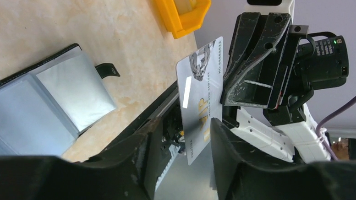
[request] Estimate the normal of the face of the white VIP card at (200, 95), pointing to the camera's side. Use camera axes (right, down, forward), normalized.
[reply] [0.73, 0.26, -0.63]
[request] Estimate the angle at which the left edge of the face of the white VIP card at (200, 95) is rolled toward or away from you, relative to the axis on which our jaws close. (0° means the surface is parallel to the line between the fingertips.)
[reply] 49 degrees toward me
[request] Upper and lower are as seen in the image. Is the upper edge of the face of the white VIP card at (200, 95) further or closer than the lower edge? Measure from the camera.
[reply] closer
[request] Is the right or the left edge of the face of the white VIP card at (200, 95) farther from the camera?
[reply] the right edge
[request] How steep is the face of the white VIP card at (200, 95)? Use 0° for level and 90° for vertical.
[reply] 21 degrees
